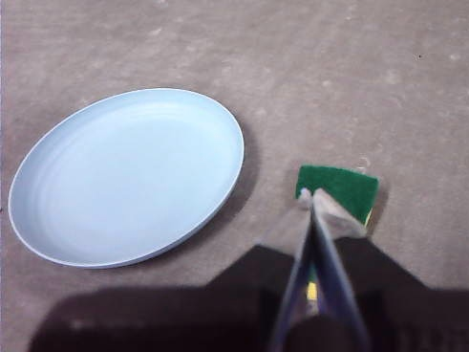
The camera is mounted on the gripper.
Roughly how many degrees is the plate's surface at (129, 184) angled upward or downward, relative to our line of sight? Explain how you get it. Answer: Normal (right, down, forward): [-0.14, -0.60, -0.79]
Result: up by 38 deg
